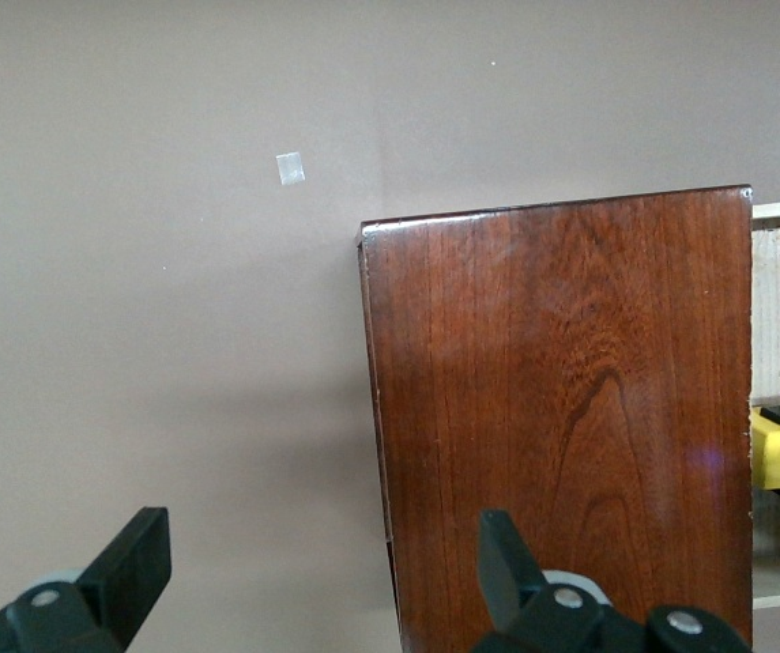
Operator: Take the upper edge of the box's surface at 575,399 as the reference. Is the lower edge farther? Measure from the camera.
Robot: Yes.
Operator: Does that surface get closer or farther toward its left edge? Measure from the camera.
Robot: Closer.
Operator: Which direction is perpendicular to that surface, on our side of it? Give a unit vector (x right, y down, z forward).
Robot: (0.11, 0.12, -0.99)
